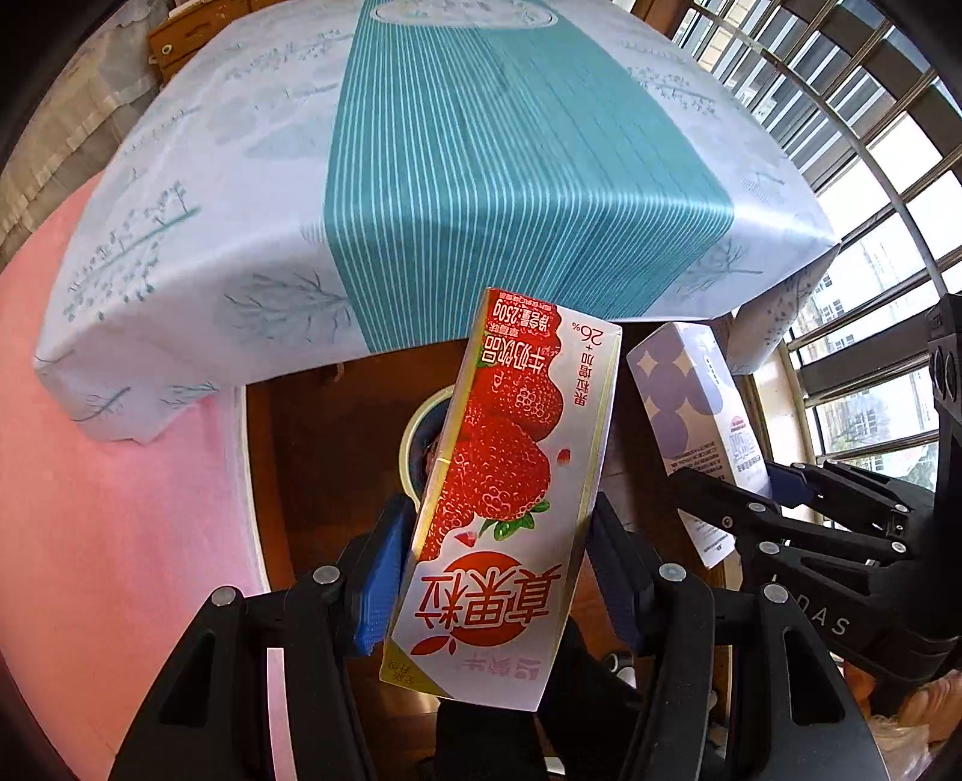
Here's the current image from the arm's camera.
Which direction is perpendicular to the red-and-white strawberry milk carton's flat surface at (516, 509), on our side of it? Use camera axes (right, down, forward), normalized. [0.06, -0.34, -0.94]
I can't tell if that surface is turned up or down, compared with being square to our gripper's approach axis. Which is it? up
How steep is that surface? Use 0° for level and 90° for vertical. 7°
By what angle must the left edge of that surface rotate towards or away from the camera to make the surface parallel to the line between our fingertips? turn it 5° away from the camera
